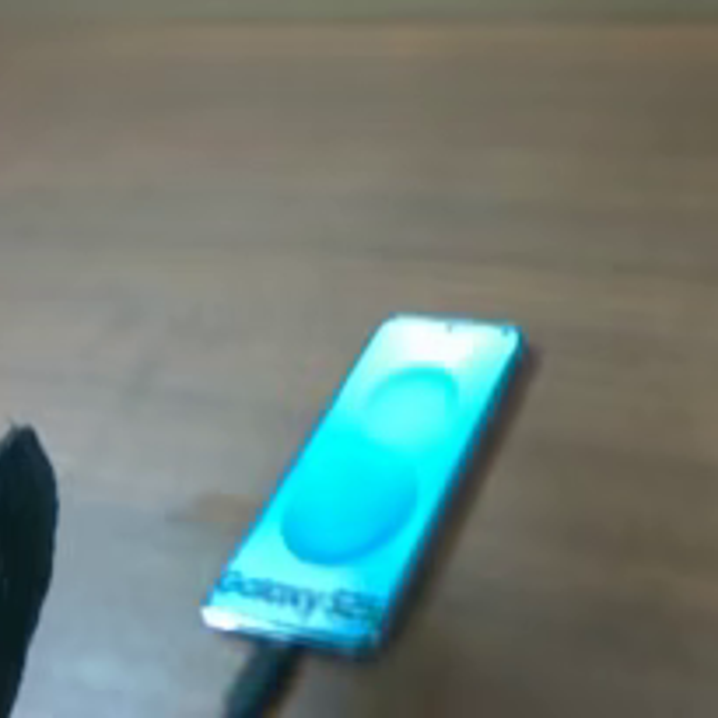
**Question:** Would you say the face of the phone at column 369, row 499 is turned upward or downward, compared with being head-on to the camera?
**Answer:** upward

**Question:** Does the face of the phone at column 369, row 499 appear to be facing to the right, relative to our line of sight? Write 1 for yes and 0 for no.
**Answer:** 0

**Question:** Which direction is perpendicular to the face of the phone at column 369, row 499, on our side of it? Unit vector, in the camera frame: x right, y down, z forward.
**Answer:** x=-0.31, y=-0.72, z=-0.62

